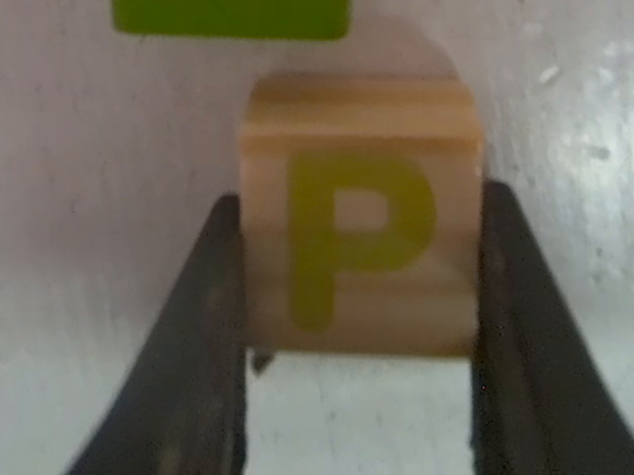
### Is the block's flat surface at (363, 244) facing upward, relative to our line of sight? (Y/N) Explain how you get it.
Normal (right, down, forward): (-0.07, 0.51, -0.85)
Result: N

